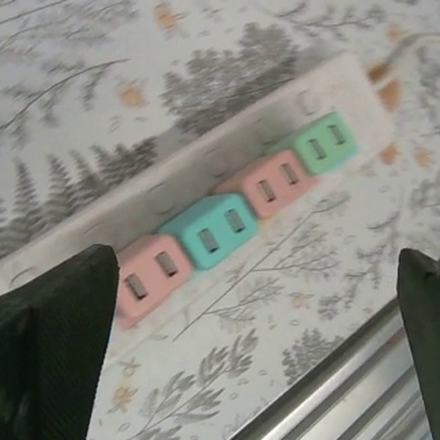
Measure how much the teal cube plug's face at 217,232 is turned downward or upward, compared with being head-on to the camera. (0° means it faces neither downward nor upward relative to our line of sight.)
Up by 1°
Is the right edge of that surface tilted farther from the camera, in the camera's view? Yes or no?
Yes
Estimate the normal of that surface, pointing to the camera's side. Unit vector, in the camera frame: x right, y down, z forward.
x=0.45, y=-0.04, z=-0.89
